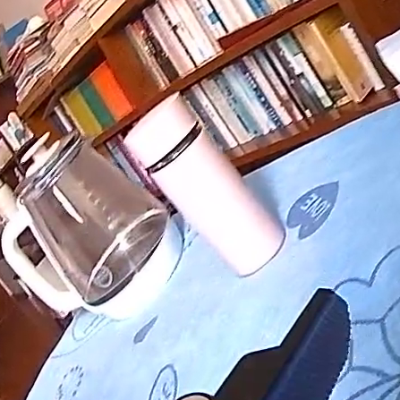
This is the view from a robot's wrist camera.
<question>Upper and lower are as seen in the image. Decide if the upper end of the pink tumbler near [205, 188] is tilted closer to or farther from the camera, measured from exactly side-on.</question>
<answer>Closer.</answer>
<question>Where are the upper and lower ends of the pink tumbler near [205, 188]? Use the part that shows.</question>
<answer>[144, 115] and [270, 259]</answer>
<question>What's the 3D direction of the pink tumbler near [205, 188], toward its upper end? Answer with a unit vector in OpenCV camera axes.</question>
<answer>(-0.67, -0.70, -0.27)</answer>
